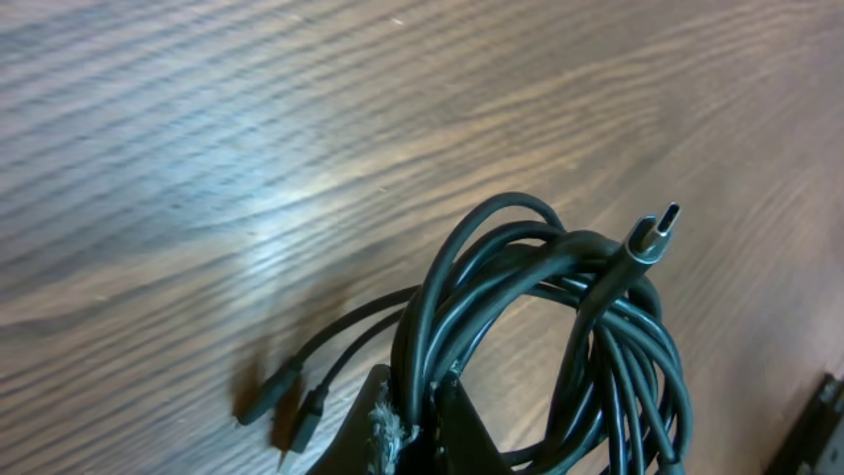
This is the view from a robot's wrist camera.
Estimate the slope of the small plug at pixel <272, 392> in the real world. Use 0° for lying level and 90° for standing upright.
0°.

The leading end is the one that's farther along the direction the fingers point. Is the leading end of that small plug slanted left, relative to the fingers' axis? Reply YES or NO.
NO

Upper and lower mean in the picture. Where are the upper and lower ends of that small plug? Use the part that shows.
<299, 362> and <242, 424>

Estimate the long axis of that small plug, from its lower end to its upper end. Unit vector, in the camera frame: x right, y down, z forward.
(0.63, -0.69, 0.37)

